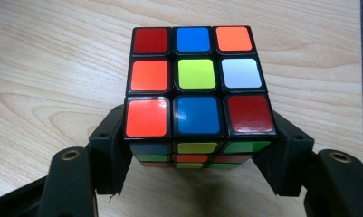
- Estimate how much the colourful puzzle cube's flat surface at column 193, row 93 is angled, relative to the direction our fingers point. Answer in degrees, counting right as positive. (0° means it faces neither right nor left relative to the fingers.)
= -1
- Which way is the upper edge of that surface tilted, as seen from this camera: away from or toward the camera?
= Away from the camera
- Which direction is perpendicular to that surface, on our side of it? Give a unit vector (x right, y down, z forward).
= x=0.04, y=-0.40, z=-0.91
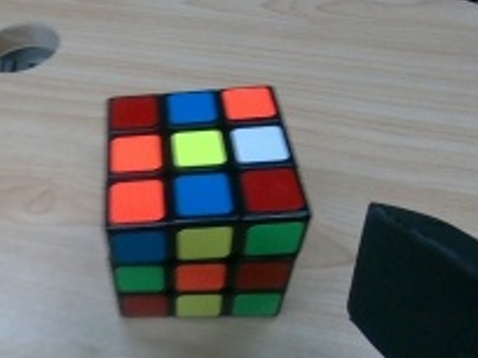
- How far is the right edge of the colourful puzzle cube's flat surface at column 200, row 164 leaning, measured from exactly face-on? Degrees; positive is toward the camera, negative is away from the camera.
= -2
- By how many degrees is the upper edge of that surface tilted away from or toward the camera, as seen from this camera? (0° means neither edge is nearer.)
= 42° away from the camera
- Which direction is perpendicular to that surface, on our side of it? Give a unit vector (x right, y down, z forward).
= x=0.08, y=-0.65, z=-0.76
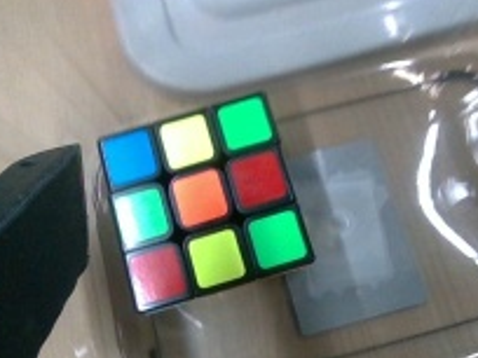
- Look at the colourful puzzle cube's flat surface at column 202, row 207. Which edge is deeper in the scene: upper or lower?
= The upper edge
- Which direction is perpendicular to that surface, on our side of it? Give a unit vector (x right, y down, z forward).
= x=-0.06, y=-0.19, z=-0.98
